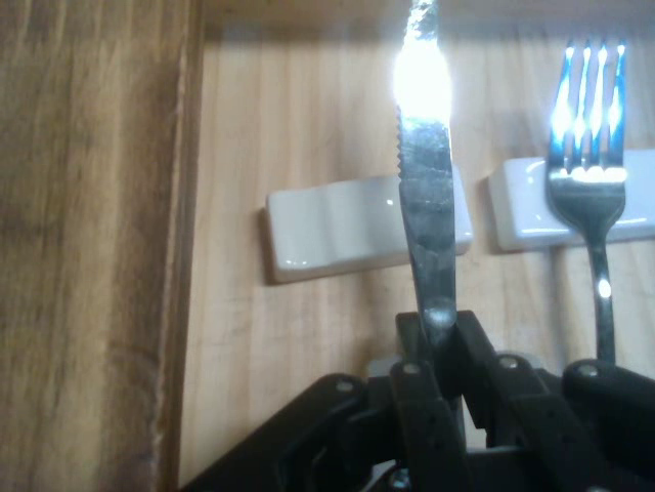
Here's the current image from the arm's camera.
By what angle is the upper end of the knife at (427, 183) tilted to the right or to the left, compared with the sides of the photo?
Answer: To the left by 4°
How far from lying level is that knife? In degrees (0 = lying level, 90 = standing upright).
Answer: 20°
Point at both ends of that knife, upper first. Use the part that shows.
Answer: (416, 0) and (439, 357)
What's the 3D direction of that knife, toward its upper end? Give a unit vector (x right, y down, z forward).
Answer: (-0.08, -0.99, -0.07)
